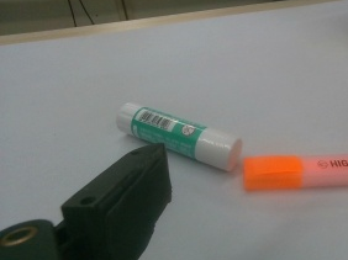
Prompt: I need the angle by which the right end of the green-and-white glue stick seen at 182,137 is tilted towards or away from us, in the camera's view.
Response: towards us by 29 degrees

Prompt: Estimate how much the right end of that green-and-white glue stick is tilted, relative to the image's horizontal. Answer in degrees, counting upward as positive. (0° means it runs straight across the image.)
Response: -20

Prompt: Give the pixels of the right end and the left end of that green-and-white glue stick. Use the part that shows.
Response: 240,158 and 117,114

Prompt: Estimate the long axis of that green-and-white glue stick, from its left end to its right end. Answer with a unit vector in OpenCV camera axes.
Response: x=0.81, y=0.30, z=-0.50

